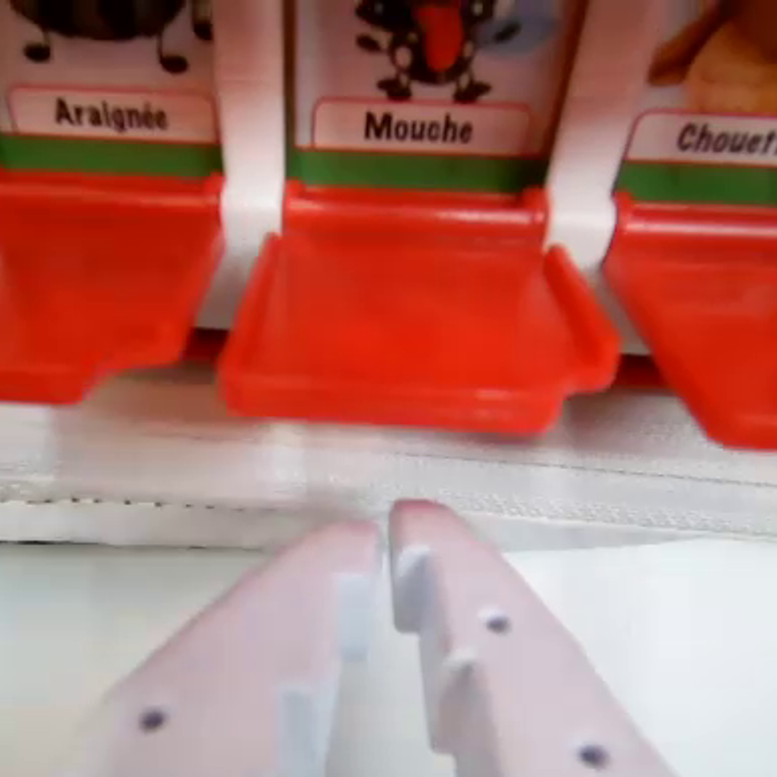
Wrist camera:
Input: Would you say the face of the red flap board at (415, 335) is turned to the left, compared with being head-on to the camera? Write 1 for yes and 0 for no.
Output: 0
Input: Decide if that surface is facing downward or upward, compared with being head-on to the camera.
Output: Up
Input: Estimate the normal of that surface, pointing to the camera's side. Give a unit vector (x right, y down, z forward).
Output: x=0.07, y=-0.86, z=-0.50
